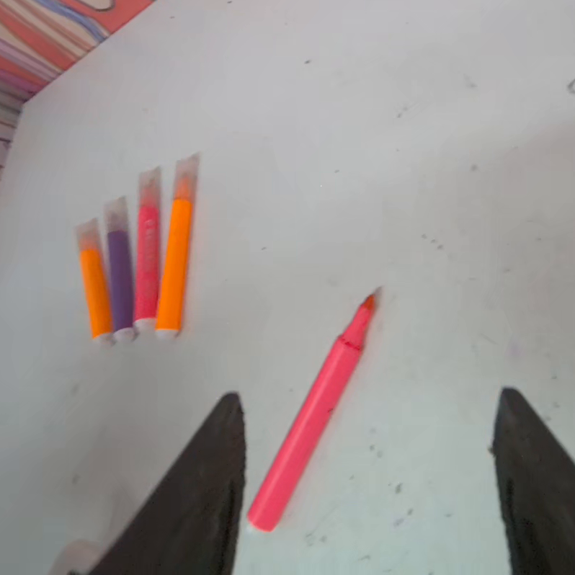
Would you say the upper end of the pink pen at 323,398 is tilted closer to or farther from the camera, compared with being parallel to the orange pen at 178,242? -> Closer
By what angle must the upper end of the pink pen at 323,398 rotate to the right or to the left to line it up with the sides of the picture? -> Turn it left by 27°
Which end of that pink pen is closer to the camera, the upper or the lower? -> Upper
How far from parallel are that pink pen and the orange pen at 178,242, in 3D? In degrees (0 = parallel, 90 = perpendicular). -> 42°
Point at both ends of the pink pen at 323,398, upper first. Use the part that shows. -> 376,291 and 257,528
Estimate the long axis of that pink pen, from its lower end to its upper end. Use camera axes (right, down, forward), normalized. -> (0.47, -0.86, -0.21)
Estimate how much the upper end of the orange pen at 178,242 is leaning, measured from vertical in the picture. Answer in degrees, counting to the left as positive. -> -7
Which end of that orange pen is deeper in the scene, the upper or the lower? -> Upper
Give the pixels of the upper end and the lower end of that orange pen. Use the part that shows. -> 189,154 and 166,337
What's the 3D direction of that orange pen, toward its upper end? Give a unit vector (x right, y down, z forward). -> (-0.02, -0.95, 0.31)
